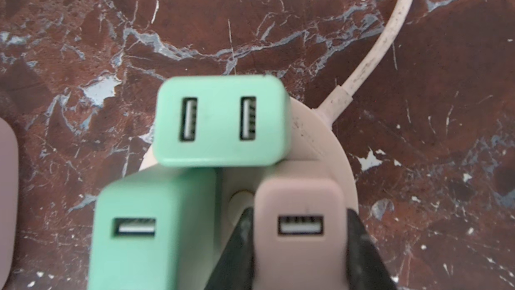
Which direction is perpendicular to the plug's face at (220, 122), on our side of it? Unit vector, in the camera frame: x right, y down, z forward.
(-0.14, 0.04, -0.99)
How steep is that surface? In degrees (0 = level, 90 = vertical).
4 degrees
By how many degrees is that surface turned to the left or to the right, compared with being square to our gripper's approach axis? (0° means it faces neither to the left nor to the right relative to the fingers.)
to the left by 2 degrees
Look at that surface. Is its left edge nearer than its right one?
no
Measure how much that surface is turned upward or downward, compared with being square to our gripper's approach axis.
upward by 40 degrees
